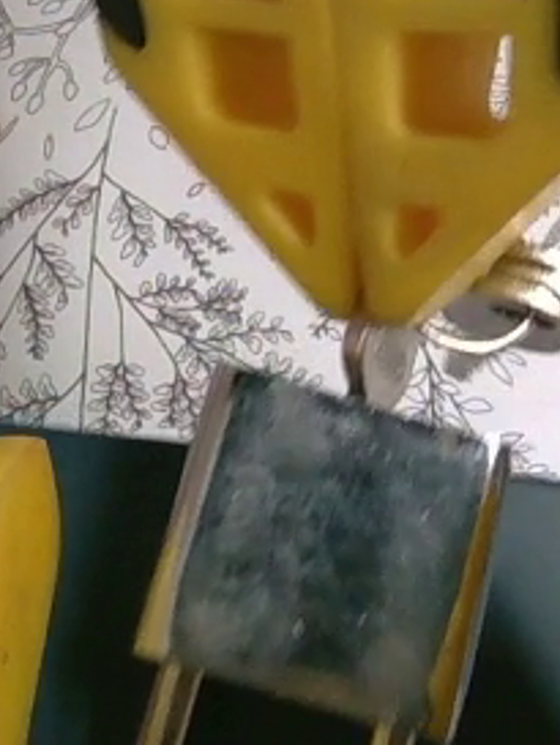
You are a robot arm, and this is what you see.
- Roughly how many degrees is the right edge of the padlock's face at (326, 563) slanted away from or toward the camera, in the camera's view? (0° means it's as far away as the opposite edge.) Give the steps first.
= Normal (right, down, forward): [0.05, -0.11, -0.99]
Result: away by 5 degrees
